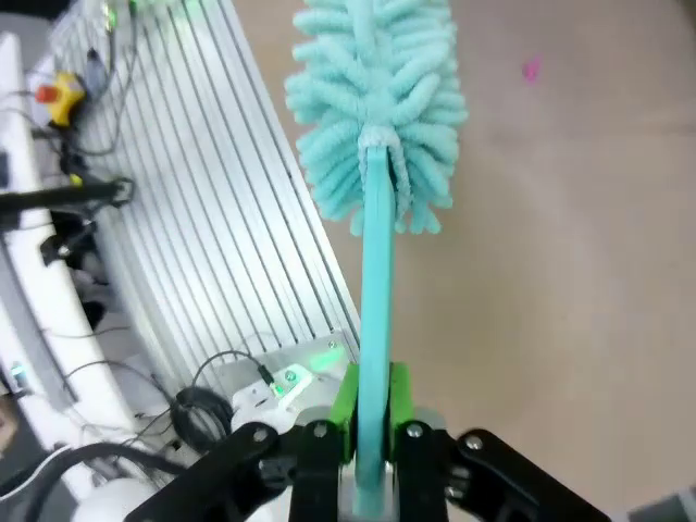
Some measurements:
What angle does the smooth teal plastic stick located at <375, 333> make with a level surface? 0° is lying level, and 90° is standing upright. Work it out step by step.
Ends: upper <381, 148>; lower <365, 518>
Axis, lower to upper (right, down, forward): (0.04, -0.99, 0.14)
Up: (-0.32, 0.21, -0.92)
Result: 21 deg
